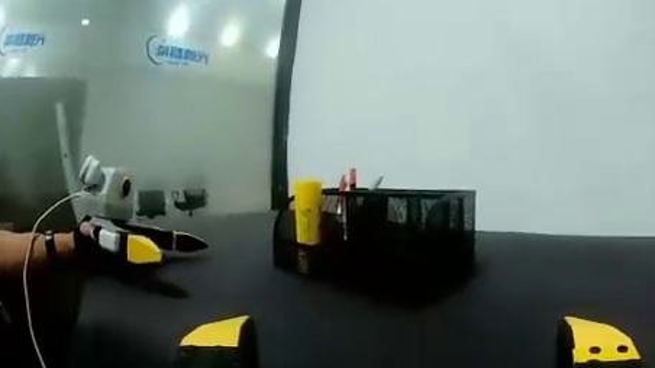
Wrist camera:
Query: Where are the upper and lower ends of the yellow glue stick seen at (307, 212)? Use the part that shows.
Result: (308, 180) and (307, 245)
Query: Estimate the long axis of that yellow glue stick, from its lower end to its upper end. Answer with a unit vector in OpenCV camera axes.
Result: (0.03, -1.00, 0.06)
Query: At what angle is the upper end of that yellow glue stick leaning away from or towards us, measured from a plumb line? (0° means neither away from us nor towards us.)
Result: away by 4°
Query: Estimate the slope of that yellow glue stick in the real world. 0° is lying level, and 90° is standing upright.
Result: 85°
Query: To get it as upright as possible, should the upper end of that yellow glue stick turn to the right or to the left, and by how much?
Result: turn it left by 2°
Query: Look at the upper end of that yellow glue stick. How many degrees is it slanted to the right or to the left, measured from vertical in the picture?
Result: right by 1°
